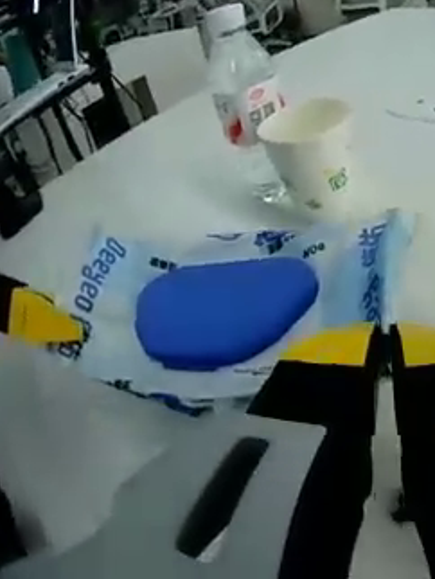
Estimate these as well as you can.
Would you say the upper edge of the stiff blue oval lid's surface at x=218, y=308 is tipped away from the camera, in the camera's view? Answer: Yes
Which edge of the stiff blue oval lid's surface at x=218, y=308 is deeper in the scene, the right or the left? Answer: Left
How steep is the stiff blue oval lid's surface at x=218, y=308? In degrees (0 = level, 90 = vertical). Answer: 6°
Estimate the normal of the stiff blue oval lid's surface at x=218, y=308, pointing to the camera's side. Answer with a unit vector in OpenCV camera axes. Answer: [-0.41, -0.70, -0.58]
